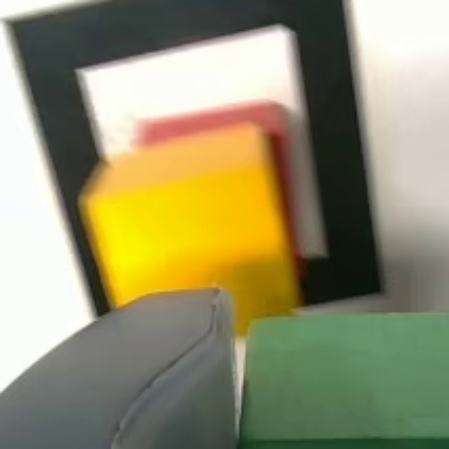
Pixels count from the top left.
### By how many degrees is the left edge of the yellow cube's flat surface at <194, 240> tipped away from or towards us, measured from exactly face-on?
Away from us by 3°.

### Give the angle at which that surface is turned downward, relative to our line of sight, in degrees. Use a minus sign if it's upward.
16

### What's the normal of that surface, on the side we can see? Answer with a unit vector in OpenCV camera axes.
x=-0.01, y=0.26, z=-0.97

